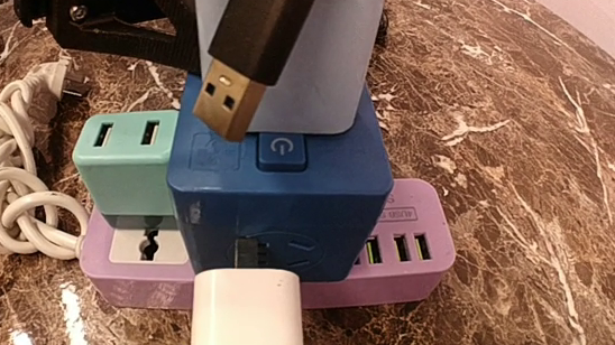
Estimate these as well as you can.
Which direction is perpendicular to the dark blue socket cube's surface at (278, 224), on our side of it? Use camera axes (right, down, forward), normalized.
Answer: x=0.08, y=0.77, z=-0.63
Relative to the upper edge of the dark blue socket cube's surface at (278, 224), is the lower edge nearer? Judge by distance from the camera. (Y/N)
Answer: N
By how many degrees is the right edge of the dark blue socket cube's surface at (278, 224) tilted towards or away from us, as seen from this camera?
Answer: 3 degrees away
